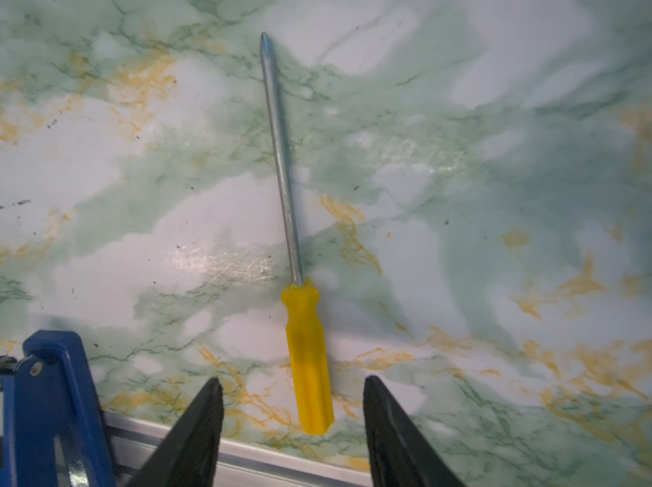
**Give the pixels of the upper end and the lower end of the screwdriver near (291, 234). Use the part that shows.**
(264, 32) and (319, 434)

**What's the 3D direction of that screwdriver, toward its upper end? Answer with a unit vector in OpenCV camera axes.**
[-0.13, -0.98, -0.17]

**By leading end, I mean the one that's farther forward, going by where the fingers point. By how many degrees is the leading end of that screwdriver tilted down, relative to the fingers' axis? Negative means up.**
-70

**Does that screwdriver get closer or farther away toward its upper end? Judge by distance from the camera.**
Closer

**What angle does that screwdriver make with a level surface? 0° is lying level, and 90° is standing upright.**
6 deg

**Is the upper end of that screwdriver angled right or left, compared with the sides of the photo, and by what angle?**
Left by 8 deg

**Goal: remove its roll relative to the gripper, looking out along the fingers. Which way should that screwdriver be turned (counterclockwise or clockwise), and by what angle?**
Turn it clockwise by 9 deg

